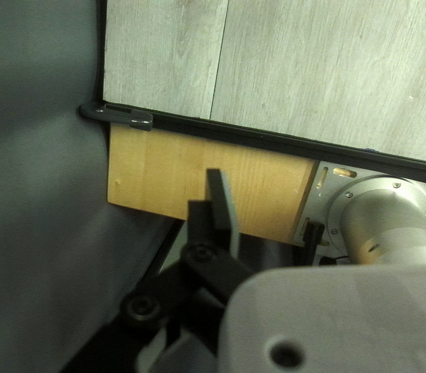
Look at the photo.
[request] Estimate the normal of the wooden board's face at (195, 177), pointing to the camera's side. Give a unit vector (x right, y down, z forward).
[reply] x=-0.19, y=0.36, z=-0.91
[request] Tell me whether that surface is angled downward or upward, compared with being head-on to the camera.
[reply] Downward.
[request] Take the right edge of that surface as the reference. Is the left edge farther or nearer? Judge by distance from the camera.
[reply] Farther.
